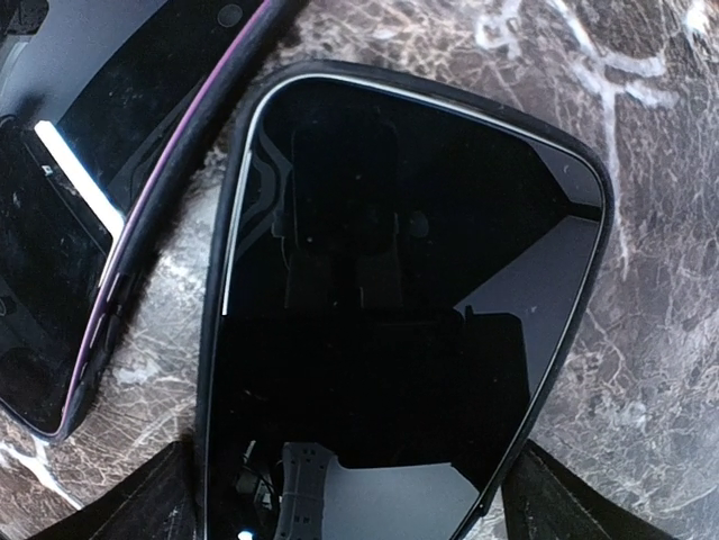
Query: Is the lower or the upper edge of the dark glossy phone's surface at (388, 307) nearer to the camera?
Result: Upper.
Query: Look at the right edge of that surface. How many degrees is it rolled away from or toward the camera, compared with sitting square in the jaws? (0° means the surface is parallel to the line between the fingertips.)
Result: Away by 2 deg.
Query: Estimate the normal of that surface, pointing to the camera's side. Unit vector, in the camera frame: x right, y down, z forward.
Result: [0.05, 0.21, -0.98]
